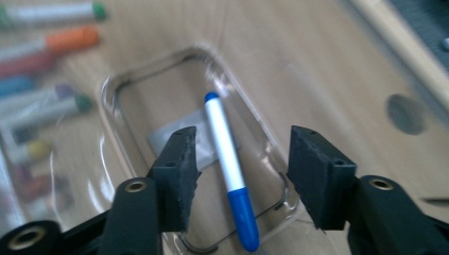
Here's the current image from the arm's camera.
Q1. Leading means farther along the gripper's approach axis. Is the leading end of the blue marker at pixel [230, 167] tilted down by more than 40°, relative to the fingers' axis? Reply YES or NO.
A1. NO

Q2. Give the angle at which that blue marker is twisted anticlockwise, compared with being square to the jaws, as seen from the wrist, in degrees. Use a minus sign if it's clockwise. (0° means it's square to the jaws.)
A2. 18

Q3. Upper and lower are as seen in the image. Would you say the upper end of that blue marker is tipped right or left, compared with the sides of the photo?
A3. left

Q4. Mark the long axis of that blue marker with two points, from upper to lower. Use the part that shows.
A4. [210, 92] and [253, 251]

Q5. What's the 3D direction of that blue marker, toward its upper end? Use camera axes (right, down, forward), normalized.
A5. [-0.25, -0.93, 0.26]

